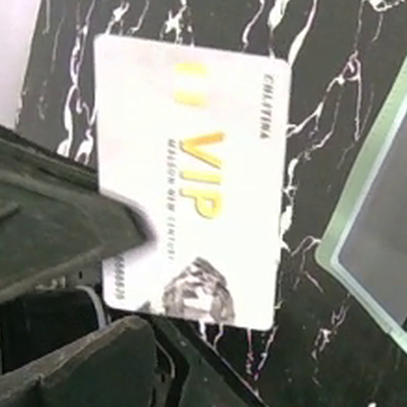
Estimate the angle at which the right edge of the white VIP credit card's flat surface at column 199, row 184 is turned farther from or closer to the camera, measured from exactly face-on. Closer by 19°.
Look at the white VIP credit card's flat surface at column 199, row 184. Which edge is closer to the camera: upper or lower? Upper.
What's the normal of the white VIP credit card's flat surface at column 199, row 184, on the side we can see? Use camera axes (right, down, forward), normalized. [-0.30, 0.34, -0.89]
